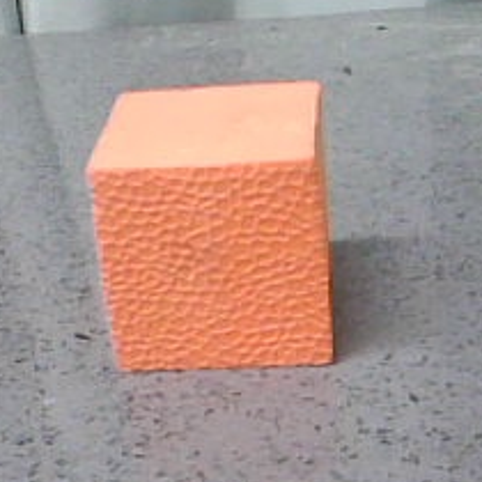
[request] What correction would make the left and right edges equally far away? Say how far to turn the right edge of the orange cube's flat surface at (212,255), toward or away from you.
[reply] Turn it away from me by 5°.
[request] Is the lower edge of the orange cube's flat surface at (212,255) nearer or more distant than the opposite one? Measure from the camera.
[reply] More distant.
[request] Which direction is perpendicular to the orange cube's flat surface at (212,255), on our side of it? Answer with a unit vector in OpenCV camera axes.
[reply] (-0.06, 0.45, -0.89)
